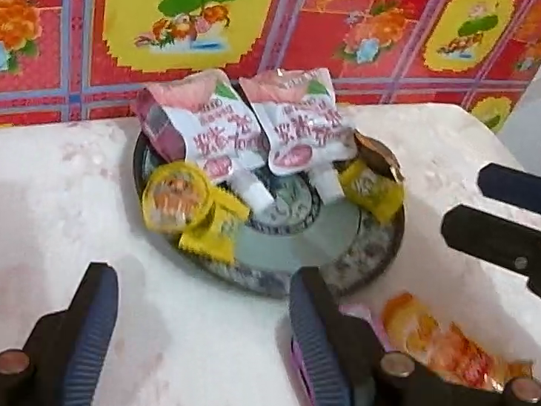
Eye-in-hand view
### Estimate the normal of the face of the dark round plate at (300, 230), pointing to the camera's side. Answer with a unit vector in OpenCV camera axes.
(0.29, -0.64, -0.71)

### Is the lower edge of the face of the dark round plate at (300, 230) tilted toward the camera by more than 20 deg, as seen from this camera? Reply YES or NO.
YES

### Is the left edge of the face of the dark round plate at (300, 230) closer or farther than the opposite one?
closer

